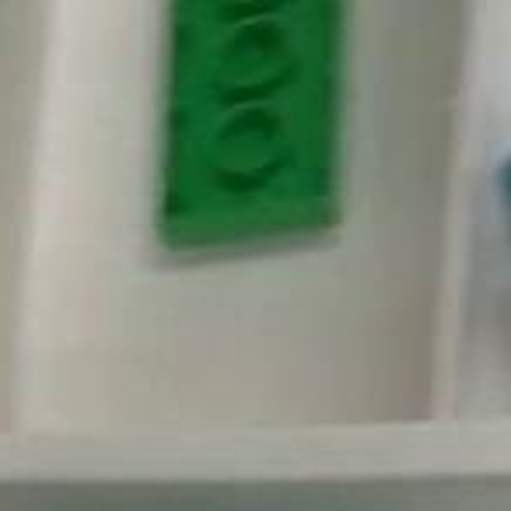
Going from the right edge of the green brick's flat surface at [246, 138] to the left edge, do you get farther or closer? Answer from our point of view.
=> Farther.
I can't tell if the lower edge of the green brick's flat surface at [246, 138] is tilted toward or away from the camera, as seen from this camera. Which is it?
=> Toward.
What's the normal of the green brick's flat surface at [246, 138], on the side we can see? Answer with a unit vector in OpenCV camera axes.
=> x=-0.26, y=-0.37, z=-0.89
